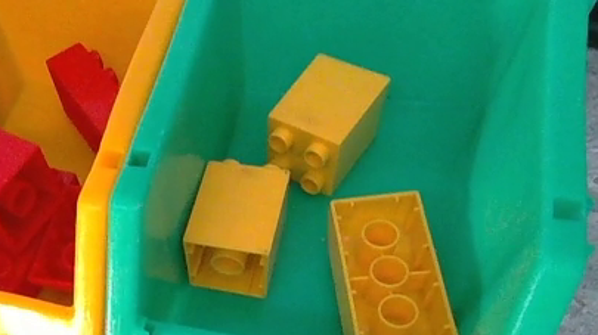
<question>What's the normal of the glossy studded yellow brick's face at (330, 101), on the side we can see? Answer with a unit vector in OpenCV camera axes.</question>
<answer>[0.04, -0.63, -0.77]</answer>
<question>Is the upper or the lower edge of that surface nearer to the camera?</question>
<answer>the lower edge</answer>
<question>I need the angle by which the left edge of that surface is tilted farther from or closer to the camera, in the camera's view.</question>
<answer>closer to the camera by 5°</answer>
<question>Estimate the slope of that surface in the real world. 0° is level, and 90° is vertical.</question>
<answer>1°</answer>
